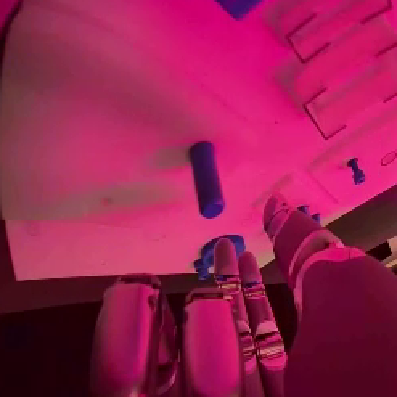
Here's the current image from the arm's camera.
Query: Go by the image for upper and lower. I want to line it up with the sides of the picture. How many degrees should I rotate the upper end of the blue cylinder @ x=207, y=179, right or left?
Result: turn it right by 12°
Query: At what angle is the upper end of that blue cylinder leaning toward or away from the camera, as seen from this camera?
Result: away from the camera by 40°
